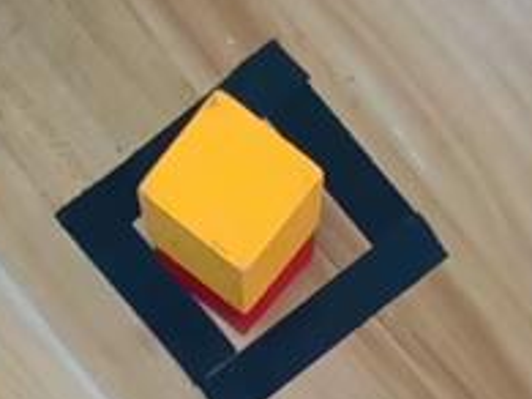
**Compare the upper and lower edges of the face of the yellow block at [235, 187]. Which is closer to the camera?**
the lower edge

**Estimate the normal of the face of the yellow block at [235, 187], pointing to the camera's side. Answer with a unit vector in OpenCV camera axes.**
x=-0.02, y=-0.34, z=-0.94

